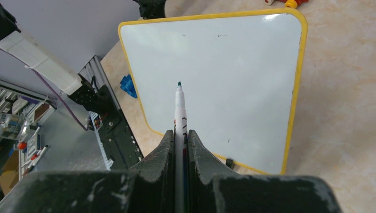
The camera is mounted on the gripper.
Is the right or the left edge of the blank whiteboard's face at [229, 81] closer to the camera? Right
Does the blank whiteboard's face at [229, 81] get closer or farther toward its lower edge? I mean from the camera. Farther
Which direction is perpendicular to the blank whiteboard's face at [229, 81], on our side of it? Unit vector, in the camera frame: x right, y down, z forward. (-0.58, 0.48, -0.65)
